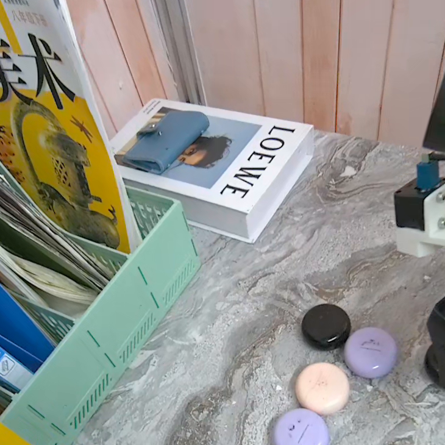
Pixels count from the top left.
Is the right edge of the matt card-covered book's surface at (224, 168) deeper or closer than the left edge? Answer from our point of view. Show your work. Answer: Normal (right, down, forward): (-0.17, -0.75, -0.64)
Result: closer
